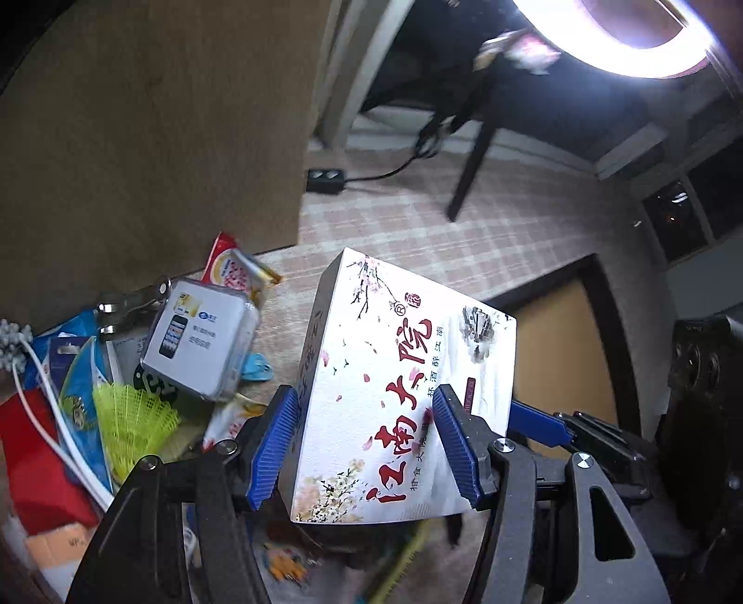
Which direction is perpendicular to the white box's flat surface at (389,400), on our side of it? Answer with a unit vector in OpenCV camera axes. [0.44, -0.20, -0.88]
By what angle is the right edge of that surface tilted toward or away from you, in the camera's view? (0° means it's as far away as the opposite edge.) 30 degrees away
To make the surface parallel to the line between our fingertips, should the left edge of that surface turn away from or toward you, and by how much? Turn it 24 degrees away from me
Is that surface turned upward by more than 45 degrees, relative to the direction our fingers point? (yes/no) No
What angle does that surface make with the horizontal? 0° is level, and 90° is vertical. 9 degrees
